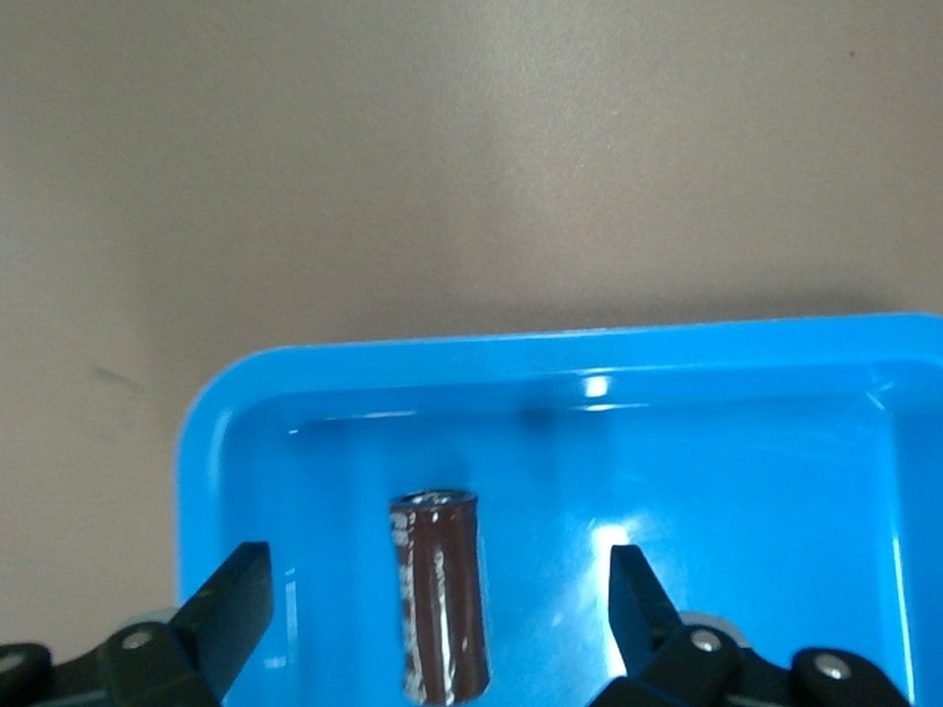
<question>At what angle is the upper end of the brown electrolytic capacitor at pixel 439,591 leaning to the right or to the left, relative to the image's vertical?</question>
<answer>4 degrees left</answer>
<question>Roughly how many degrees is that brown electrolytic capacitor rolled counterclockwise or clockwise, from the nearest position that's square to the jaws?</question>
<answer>3 degrees CCW</answer>
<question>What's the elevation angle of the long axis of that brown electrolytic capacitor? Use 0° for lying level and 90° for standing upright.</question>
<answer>1 degree</answer>
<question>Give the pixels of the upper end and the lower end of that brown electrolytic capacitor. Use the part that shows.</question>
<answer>432,490 and 447,706</answer>
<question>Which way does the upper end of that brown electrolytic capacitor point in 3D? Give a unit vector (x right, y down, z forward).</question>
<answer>x=-0.07, y=-1.00, z=0.06</answer>
